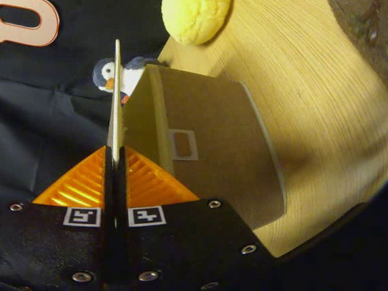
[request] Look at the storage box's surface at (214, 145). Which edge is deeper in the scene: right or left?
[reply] Right
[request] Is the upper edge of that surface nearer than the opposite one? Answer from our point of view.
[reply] No
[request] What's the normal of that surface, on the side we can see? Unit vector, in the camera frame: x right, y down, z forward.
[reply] [0.52, -0.42, -0.74]
